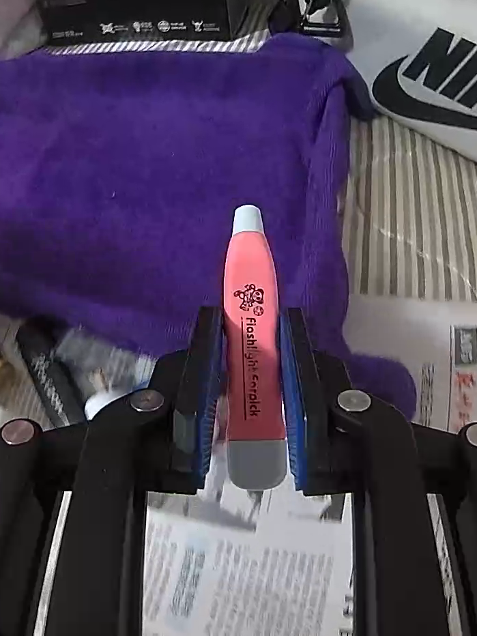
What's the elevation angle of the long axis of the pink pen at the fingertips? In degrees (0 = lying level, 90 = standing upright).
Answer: 8 deg
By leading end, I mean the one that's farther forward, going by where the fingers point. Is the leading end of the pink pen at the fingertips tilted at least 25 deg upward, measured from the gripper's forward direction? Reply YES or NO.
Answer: YES
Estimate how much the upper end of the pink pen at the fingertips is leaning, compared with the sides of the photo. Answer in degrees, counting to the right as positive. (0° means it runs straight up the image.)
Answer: -2
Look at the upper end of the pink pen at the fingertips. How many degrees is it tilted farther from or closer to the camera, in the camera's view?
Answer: 12 deg farther from the camera
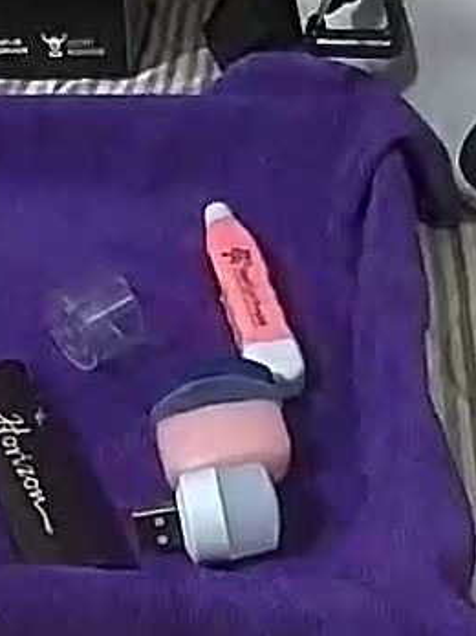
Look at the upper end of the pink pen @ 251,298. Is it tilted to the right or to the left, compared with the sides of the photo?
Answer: To the left
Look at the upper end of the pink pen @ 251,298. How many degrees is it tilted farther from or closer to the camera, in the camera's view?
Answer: 49 deg farther from the camera
